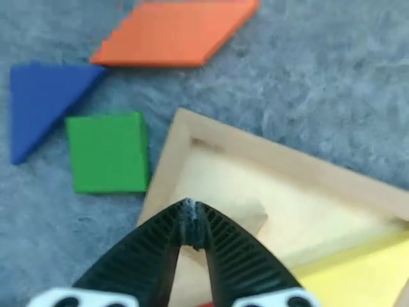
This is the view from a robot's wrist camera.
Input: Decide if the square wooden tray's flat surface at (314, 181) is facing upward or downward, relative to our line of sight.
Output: downward
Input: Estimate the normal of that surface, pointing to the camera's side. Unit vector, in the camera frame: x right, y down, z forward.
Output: x=-0.25, y=0.25, z=-0.94
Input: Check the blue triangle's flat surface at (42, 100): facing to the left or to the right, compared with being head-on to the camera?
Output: to the left
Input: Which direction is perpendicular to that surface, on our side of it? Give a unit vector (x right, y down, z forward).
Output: x=-0.15, y=0.13, z=-0.98
